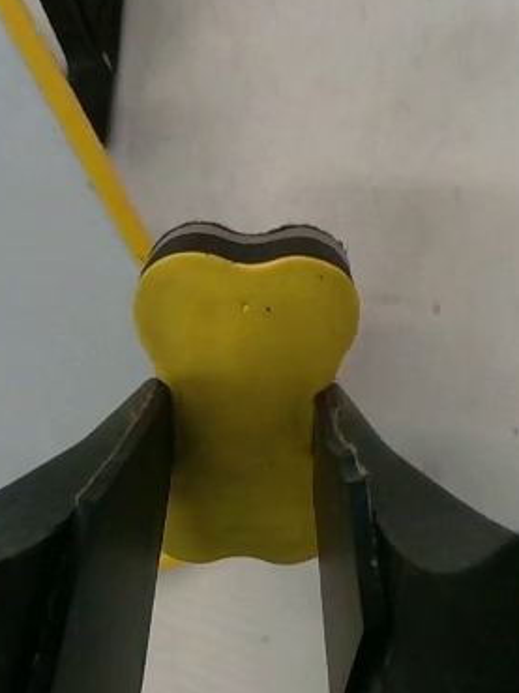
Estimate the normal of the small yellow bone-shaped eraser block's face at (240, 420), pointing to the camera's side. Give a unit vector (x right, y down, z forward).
x=-0.11, y=0.48, z=-0.87
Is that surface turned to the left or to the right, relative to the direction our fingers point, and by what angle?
To the left by 5°
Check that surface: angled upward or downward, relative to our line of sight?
Downward
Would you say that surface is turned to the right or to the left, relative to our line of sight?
To the left
